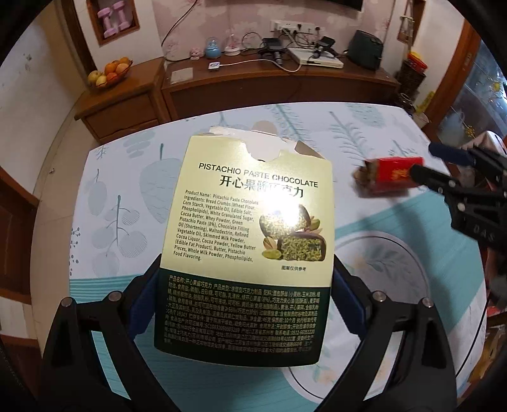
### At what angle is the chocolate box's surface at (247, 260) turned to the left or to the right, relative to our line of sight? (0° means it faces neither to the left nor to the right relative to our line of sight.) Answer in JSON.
{"direction": "right", "degrees": 4}

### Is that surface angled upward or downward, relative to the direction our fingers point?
Up

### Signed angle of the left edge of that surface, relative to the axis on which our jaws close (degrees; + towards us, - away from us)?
4

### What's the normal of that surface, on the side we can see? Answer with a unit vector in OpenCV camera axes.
(0.10, -0.28, -0.95)

